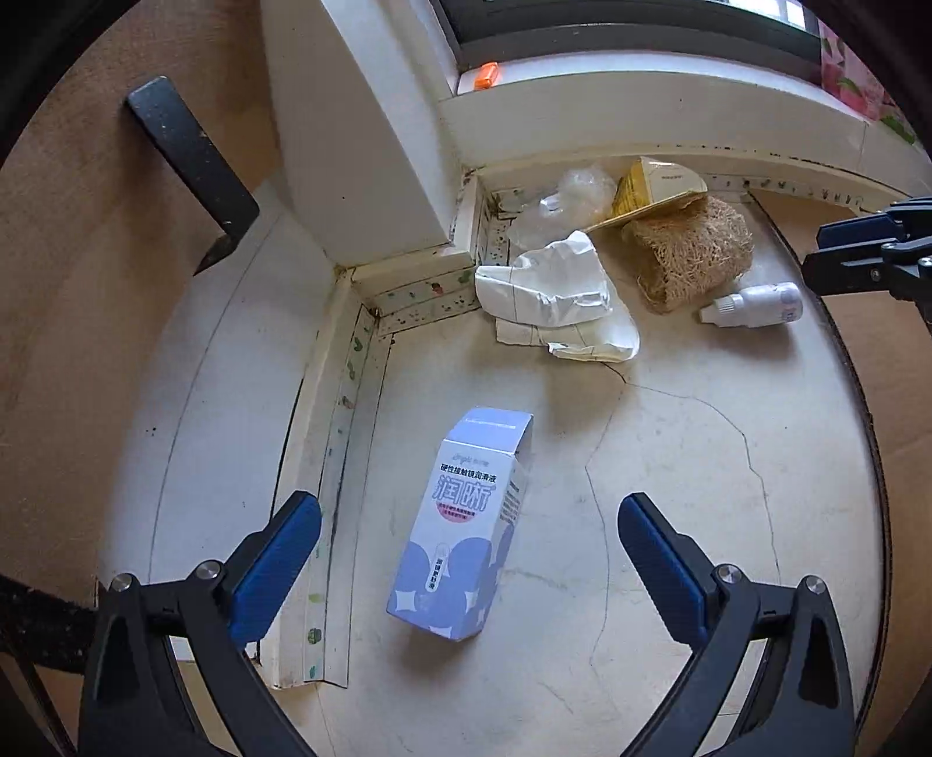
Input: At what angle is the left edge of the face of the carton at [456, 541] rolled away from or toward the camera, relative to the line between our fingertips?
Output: 18 deg away from the camera.
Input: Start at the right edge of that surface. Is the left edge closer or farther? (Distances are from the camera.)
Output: Farther.
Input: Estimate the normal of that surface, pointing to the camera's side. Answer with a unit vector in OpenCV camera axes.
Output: x=-0.30, y=-0.48, z=-0.82
